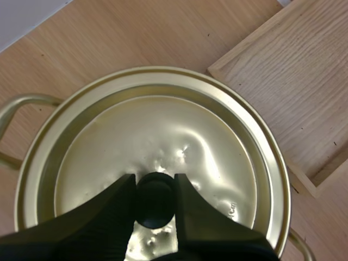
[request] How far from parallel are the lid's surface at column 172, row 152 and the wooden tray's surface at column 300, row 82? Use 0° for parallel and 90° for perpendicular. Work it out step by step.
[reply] Normal (right, down, forward): (-0.01, -0.03, -1.00)
Other normal: (0.05, -0.06, -1.00)
Result: 4°
